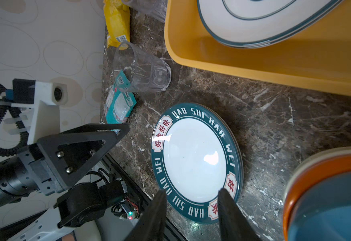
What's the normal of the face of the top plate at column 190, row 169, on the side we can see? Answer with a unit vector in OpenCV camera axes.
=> (-0.63, -0.03, -0.77)
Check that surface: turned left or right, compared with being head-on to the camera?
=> left
